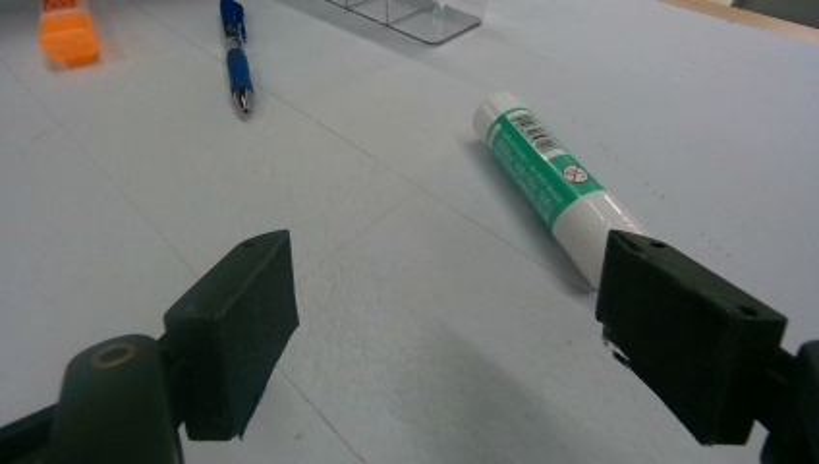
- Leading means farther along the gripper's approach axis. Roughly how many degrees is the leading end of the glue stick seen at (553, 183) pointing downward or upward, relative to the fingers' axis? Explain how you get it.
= Ends: upper (487, 99); lower (623, 272)
Axis, lower to upper (right, down, forward): x=-0.33, y=-0.74, z=0.58
Fingers: x=-0.01, y=-0.31, z=0.95
Result: up by 34°
